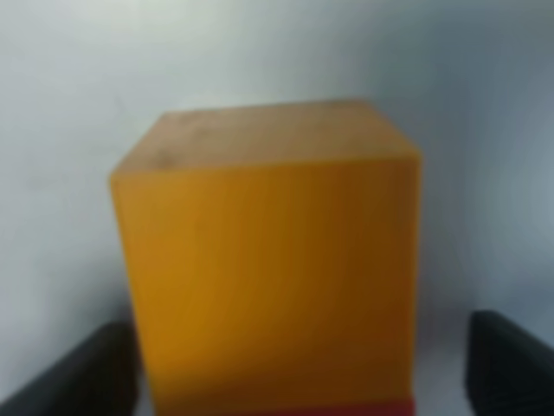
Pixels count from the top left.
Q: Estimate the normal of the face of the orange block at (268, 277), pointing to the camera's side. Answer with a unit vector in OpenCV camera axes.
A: x=0.07, y=0.35, z=-0.93
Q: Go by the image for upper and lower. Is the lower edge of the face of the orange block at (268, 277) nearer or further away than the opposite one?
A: Further away.
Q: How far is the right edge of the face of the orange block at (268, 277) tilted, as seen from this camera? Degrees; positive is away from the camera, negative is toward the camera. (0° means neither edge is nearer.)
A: 4
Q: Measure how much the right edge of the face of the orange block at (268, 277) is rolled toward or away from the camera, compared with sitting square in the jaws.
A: Away by 4 deg.
